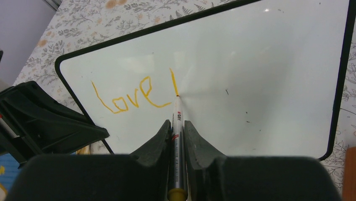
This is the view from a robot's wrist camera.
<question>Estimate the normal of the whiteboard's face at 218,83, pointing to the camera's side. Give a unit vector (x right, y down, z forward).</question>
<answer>(-0.13, 0.51, -0.85)</answer>
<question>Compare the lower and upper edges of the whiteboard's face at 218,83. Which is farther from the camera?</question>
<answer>Lower</answer>
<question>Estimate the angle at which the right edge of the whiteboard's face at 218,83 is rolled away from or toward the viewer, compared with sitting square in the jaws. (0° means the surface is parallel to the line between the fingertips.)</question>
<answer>Toward by 7 degrees</answer>
